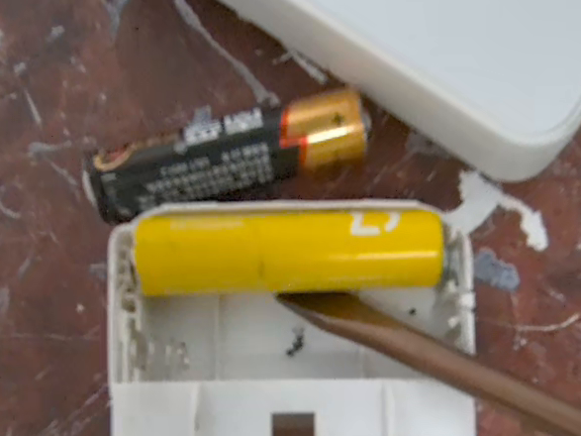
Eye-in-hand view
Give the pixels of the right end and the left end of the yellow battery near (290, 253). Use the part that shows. (445, 250) and (133, 256)
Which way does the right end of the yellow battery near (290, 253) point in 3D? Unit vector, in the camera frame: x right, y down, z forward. x=1.00, y=-0.02, z=-0.02
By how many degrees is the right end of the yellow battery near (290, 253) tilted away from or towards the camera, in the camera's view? Towards by 1°
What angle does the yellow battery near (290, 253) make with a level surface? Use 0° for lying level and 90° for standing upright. 2°
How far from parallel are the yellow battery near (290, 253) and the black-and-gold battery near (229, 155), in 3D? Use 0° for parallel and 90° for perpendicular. 12°
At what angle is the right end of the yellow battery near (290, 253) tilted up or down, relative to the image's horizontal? Up by 1°
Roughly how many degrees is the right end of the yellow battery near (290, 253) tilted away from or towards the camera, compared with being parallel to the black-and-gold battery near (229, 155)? Away by 2°
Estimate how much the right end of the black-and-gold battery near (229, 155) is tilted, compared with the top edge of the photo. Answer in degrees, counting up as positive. 15
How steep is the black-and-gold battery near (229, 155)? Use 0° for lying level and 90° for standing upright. 3°
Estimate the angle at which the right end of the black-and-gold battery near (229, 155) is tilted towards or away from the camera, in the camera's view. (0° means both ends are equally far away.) Towards by 6°
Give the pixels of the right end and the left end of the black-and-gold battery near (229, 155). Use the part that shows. (369, 117) and (88, 194)
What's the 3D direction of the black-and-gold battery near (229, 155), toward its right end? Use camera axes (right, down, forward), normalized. x=0.97, y=-0.23, z=-0.04
